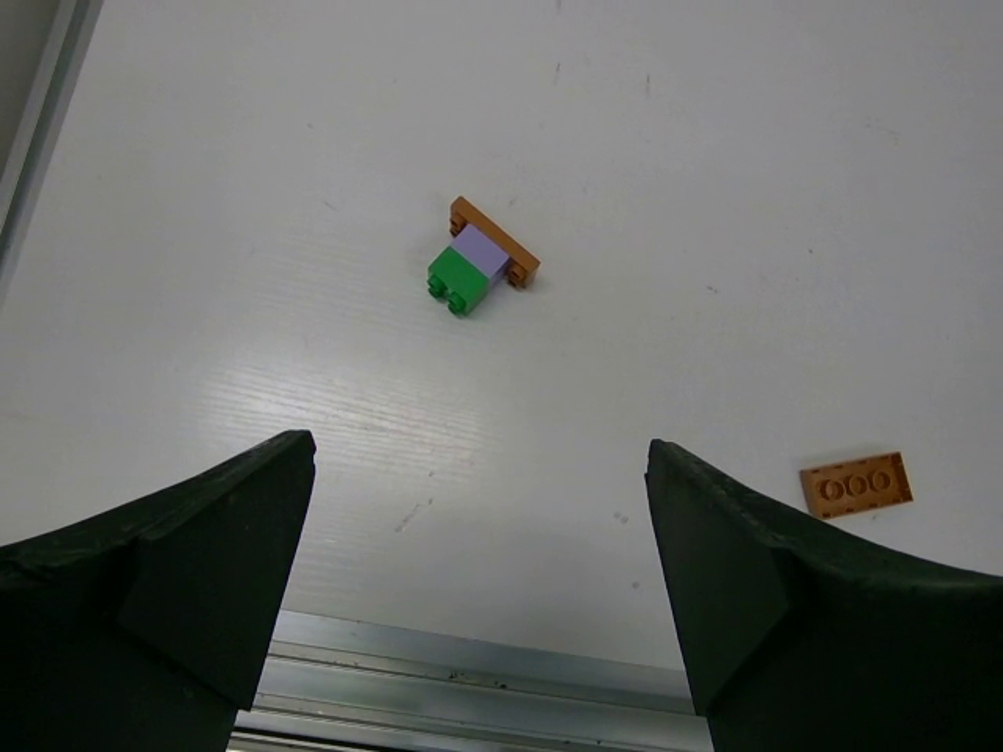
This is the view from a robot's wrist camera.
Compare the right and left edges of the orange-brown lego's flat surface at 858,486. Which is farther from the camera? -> Right
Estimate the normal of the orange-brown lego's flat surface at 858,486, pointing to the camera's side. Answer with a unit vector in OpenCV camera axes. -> x=0.09, y=-0.18, z=-0.98
